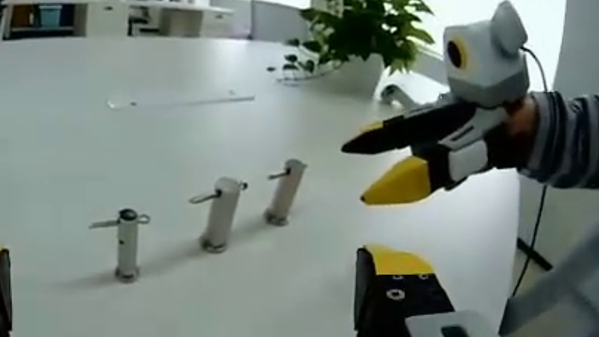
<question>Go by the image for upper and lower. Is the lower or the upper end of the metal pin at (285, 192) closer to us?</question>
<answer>The upper end.</answer>
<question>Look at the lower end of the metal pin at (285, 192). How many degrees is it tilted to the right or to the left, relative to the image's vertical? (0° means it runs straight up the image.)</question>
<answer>20 deg to the left.</answer>
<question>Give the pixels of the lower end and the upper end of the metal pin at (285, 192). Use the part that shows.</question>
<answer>(273, 225) and (296, 159)</answer>
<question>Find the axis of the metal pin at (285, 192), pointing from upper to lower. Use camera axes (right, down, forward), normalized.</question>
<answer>[-0.28, 0.84, 0.46]</answer>
